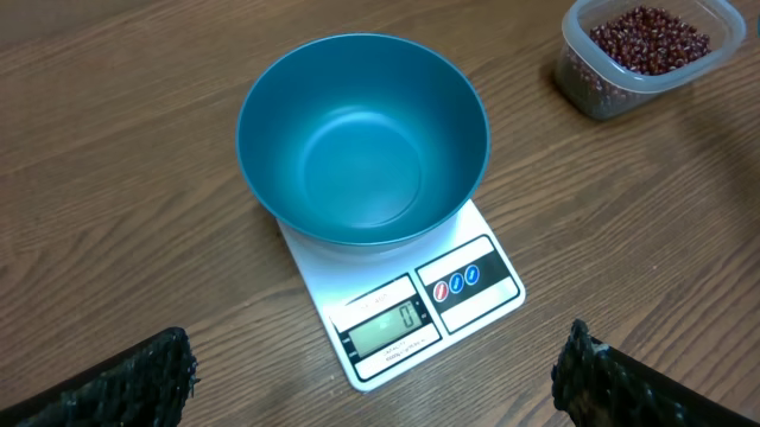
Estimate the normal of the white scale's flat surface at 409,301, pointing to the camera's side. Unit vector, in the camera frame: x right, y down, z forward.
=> x=0.08, y=-0.32, z=-0.94
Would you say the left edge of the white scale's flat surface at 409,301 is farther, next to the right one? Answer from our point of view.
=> No.
